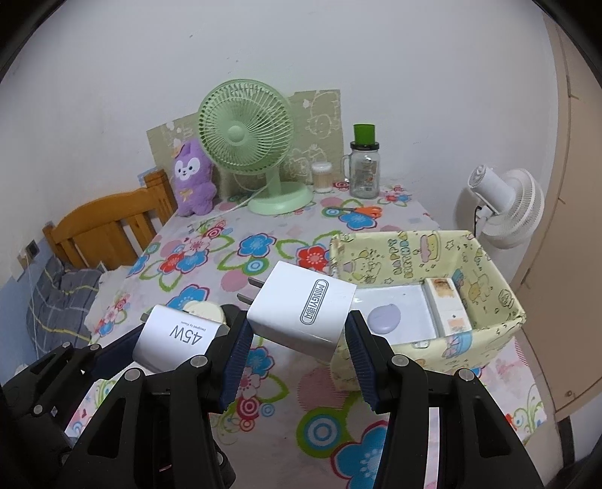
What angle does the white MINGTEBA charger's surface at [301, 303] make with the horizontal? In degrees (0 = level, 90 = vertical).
13 deg
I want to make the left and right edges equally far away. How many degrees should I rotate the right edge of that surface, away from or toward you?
turn it away from me by 1 deg
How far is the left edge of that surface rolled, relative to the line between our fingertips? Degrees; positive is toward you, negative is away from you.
-1
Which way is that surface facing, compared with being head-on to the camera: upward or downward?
upward
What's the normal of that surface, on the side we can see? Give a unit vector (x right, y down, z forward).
[-0.01, -0.68, -0.73]
